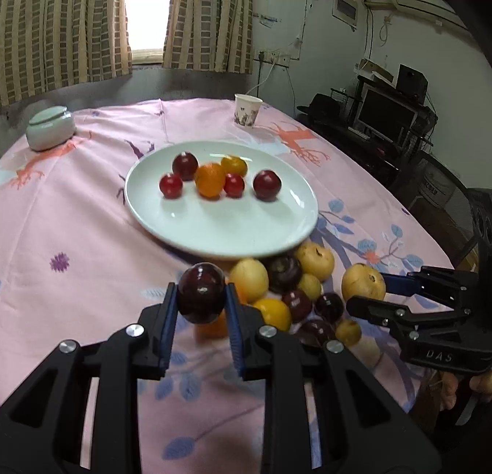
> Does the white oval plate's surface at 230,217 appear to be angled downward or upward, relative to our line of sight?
up
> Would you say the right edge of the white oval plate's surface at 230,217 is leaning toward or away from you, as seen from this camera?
away
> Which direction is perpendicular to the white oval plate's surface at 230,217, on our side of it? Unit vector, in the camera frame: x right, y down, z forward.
[0.21, -0.68, -0.70]
